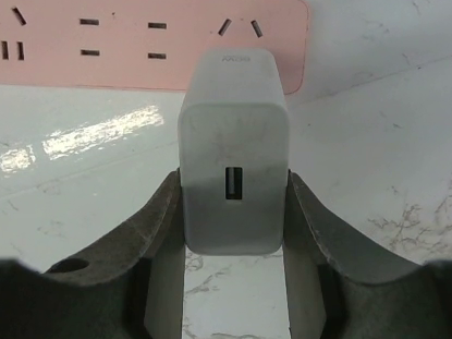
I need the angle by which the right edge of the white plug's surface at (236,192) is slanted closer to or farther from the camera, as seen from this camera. 0°
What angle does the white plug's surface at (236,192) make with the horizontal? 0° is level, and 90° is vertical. 7°
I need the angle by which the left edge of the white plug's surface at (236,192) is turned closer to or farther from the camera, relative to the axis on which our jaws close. Closer to the camera by 1°
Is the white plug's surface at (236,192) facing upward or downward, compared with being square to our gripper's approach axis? Upward
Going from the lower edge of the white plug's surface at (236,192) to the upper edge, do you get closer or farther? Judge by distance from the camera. Closer
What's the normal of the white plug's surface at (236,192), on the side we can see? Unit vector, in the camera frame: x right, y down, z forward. x=-0.02, y=0.49, z=-0.87
